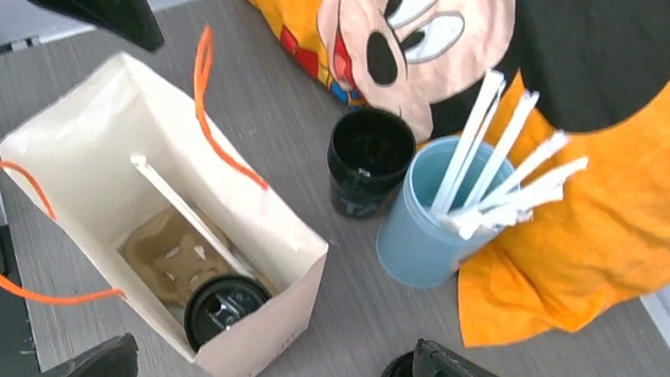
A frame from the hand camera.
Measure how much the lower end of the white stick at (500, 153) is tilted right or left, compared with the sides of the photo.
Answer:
left by 30°
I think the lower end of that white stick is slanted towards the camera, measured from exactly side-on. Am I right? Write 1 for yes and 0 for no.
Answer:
0
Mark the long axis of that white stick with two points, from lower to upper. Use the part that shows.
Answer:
(468, 208) and (534, 92)
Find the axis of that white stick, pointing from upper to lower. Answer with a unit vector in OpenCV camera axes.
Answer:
x=-0.23, y=0.79, z=0.56
